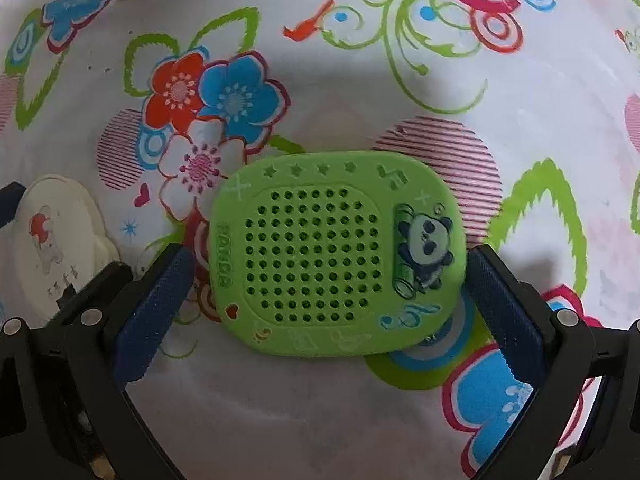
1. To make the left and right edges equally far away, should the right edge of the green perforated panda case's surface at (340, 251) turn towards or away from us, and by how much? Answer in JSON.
{"turn": "none", "degrees": 0}
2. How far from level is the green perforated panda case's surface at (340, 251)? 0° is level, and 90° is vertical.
1°
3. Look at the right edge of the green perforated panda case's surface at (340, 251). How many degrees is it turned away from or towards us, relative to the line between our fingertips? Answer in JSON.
{"direction": "towards", "degrees": 3}
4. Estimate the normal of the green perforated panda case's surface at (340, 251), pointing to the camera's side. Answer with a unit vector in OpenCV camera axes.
(-0.07, -0.03, -1.00)
